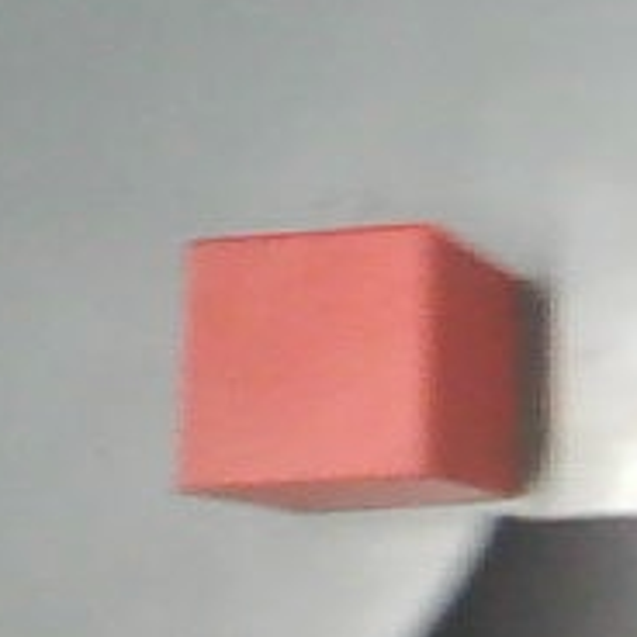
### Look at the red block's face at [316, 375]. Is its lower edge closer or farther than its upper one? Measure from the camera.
Closer

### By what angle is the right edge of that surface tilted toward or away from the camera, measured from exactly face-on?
Toward the camera by 23°

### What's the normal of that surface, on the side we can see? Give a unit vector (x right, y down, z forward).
(-0.38, -0.23, -0.90)

